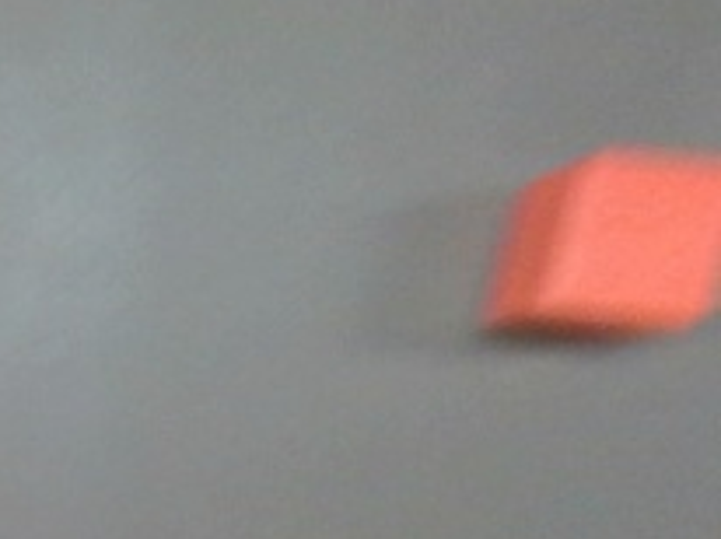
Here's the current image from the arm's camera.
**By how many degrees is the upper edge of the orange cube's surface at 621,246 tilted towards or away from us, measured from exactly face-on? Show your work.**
Normal (right, down, forward): [0.29, -0.08, -0.95]
Result: away by 5°

